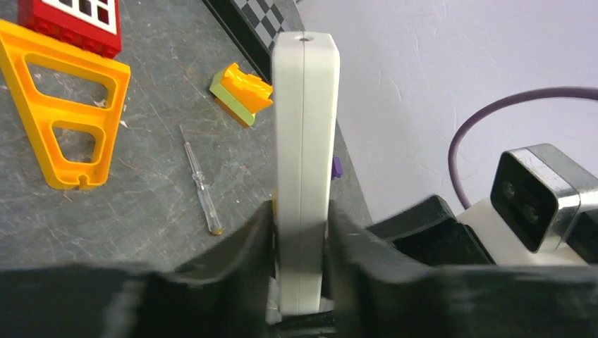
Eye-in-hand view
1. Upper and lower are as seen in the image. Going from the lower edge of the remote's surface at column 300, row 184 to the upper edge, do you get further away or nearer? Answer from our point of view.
Nearer.
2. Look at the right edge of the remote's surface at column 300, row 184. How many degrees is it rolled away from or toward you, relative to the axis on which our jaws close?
Away by 1°.
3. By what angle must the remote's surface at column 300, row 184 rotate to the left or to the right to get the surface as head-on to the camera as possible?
0°.
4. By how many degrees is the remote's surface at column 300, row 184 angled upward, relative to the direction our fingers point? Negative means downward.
22
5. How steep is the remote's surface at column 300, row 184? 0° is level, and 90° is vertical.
74°.
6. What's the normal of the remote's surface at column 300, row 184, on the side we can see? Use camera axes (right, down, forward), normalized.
[0.00, 0.48, -0.88]
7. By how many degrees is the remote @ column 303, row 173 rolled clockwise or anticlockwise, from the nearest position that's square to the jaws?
Clockwise by 3°.
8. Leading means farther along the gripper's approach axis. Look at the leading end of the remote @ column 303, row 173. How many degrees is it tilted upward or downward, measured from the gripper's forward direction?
Up by 68°.
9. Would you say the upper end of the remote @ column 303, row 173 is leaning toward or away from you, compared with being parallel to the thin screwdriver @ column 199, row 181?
Toward.
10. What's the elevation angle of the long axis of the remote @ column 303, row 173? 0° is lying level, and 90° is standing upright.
32°.
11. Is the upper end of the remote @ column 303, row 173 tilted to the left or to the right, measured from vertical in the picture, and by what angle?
Right by 3°.
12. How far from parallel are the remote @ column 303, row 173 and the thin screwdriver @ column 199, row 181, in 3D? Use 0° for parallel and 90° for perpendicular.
36°.
